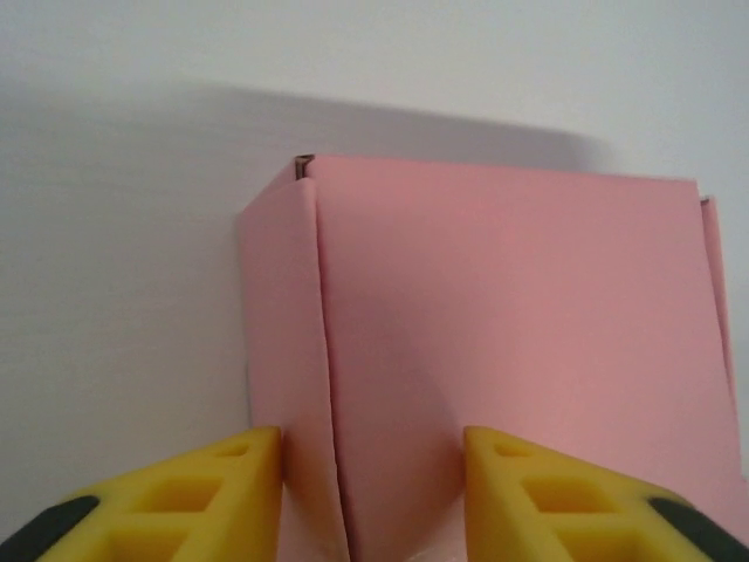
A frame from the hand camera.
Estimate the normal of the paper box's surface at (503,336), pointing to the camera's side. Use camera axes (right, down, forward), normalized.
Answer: (0.46, -0.09, -0.88)
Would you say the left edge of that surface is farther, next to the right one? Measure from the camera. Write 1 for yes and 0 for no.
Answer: 0
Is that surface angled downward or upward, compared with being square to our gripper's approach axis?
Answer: Up
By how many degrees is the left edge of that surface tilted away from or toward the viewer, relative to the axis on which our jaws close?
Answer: Toward by 28°
